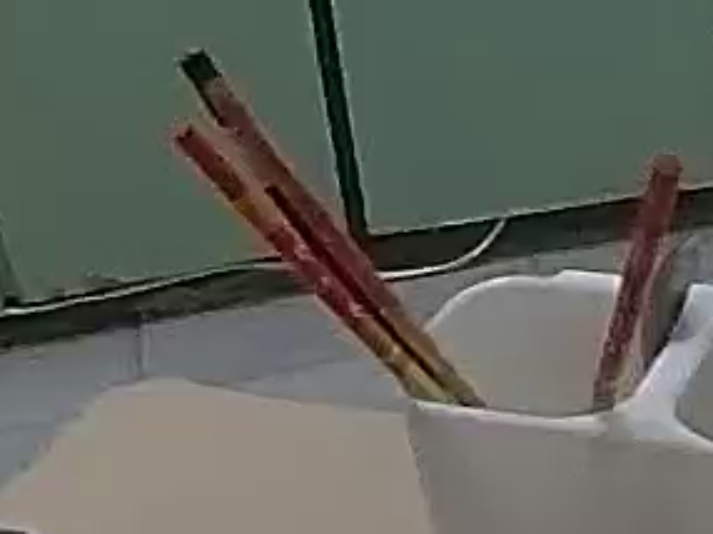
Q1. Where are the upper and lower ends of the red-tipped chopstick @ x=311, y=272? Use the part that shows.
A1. x=178, y=126 and x=448, y=416

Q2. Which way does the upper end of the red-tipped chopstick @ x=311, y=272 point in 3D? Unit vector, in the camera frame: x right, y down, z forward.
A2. x=-0.61, y=-0.66, z=-0.44

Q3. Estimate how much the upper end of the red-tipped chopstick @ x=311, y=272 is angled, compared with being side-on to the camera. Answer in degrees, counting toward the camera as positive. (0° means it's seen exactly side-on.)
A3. 26

